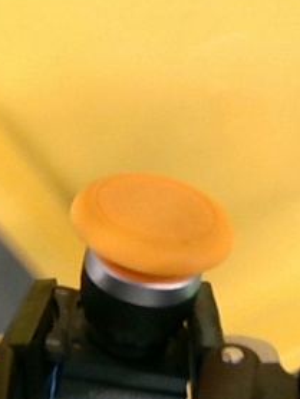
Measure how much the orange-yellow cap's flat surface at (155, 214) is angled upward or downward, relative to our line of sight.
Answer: upward by 54°
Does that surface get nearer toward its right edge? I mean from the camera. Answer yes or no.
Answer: no
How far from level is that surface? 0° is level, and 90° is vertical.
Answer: 86°
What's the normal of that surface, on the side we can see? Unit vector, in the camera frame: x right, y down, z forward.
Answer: [0.16, -0.82, -0.56]
